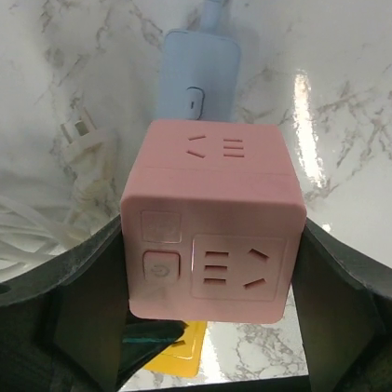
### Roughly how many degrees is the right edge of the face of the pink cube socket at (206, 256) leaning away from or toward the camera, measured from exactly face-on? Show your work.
Normal (right, down, forward): (-0.07, 0.49, -0.87)
Result: 3 degrees toward the camera

